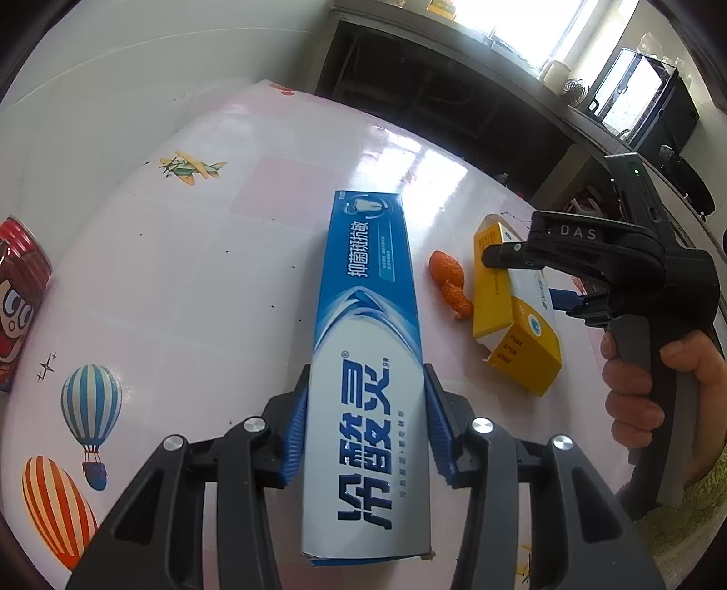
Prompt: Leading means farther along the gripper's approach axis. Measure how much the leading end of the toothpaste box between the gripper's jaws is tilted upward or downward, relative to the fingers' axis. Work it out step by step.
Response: Ends: upper column 370, row 190; lower column 363, row 567
Axis, lower to upper (right, down, forward): (0.02, -0.79, 0.62)
Fingers: (-0.01, -0.23, 0.97)
Result: 39 deg up

